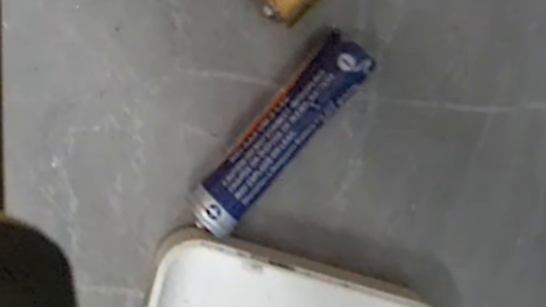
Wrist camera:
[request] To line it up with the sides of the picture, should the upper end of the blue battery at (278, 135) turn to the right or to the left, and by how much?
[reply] Turn it 40 deg to the left
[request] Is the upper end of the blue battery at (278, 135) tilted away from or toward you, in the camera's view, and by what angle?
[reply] 0 deg
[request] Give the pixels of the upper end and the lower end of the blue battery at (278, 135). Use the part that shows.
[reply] (356, 41) and (200, 228)
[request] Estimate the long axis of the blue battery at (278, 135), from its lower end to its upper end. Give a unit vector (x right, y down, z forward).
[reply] x=0.66, y=-0.75, z=-0.01
